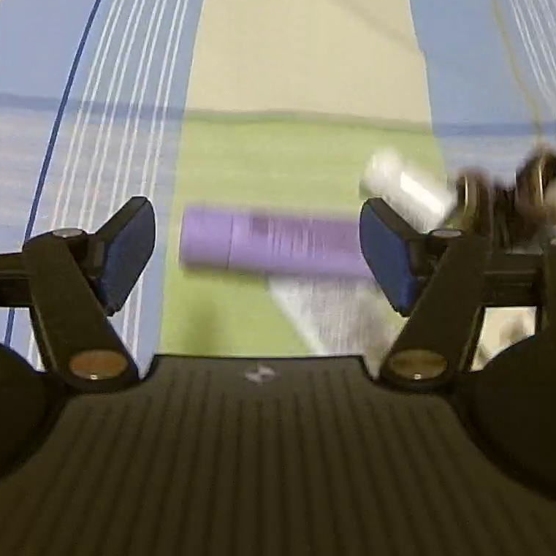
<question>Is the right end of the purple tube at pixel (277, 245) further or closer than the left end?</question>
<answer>Further</answer>
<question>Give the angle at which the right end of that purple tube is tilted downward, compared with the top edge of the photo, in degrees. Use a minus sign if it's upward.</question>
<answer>5</answer>
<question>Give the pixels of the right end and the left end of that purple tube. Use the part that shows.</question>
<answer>(374, 251) and (180, 235)</answer>
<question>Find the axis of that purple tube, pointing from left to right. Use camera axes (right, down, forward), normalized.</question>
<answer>x=0.97, y=0.07, z=0.22</answer>
